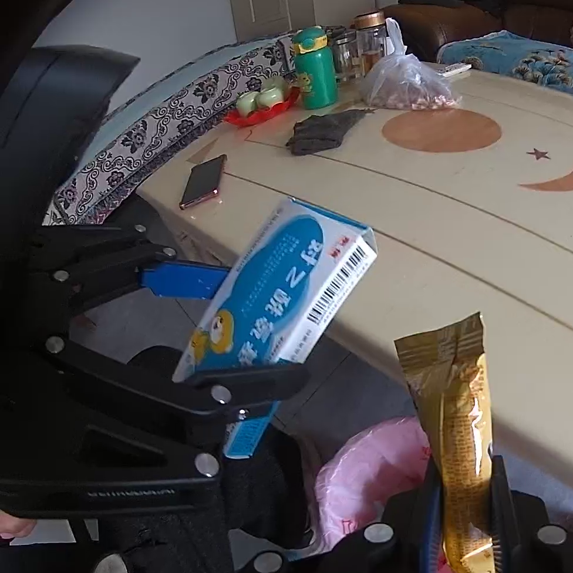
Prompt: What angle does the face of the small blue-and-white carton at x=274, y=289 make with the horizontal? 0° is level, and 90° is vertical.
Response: 20°.

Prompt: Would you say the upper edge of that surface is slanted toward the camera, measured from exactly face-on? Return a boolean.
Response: False

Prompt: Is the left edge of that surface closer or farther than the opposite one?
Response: Farther.

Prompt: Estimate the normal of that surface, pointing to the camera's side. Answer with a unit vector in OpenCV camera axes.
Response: (-0.58, -0.36, -0.73)

